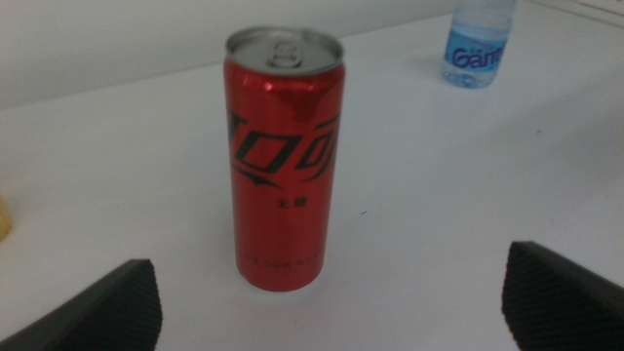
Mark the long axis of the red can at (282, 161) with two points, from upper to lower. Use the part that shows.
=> (288, 28) and (276, 290)
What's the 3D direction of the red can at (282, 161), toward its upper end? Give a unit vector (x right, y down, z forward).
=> (0.08, -0.80, -0.59)
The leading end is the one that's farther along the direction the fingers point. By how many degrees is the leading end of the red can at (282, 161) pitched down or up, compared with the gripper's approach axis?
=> 75° down.
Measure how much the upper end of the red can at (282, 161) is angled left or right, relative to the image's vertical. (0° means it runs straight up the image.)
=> 3° right.
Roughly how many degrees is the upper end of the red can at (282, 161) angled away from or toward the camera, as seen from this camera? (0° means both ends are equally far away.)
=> 38° toward the camera.
